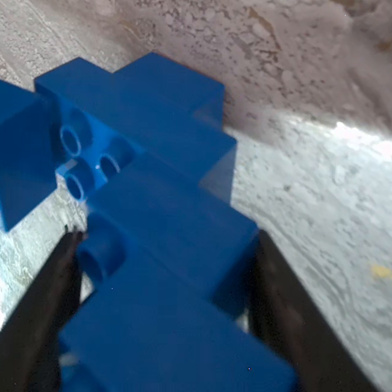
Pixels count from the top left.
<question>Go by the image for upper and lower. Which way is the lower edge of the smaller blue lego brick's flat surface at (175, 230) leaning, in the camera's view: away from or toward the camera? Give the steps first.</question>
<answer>Normal (right, down, forward): x=0.11, y=-0.64, z=-0.76
Result: Toward the camera.</answer>
